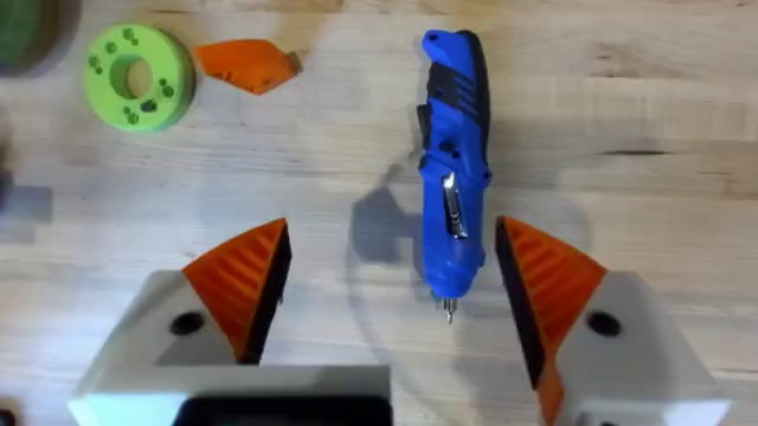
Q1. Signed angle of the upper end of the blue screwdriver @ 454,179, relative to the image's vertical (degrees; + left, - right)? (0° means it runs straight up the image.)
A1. -3

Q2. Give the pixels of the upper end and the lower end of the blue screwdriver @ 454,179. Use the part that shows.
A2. 461,29 and 448,322

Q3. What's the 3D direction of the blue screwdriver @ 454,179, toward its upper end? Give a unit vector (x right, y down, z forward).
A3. x=0.04, y=-1.00, z=-0.06

